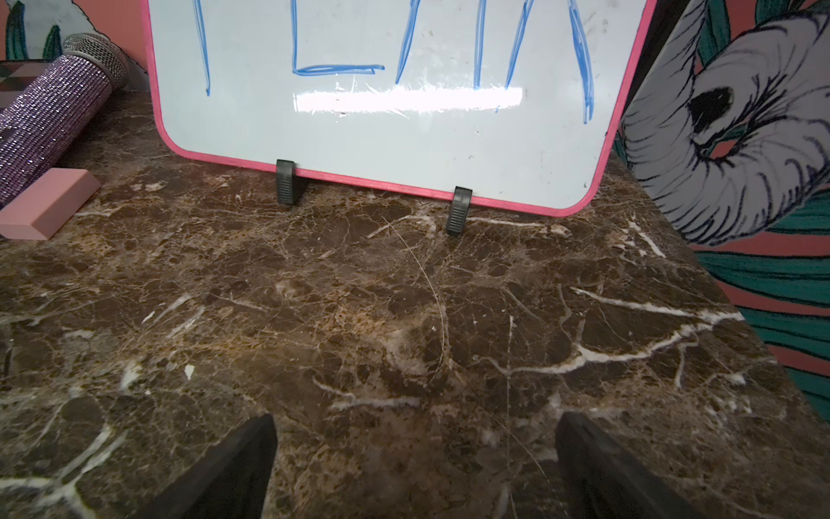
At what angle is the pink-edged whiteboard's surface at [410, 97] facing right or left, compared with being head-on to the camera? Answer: Left by 7 degrees.
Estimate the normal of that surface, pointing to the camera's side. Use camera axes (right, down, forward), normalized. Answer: (-0.10, 0.33, -0.94)
